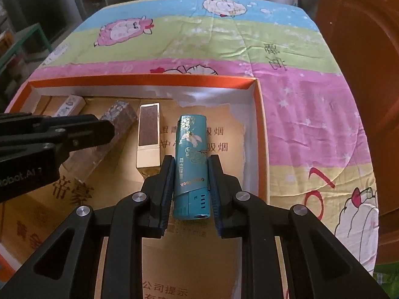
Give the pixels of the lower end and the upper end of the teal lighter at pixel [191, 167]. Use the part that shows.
[189, 219] and [193, 114]
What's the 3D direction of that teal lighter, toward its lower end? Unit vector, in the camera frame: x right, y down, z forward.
(-0.01, 0.89, -0.46)
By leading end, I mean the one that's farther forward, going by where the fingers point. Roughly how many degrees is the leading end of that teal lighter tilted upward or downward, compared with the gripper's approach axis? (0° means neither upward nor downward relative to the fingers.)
37 degrees up.
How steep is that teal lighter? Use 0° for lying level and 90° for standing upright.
2 degrees.
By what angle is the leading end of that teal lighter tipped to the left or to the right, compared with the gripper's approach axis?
2 degrees right.
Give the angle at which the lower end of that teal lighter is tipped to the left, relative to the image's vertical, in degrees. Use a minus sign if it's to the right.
2
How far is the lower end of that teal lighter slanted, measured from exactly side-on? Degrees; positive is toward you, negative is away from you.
24
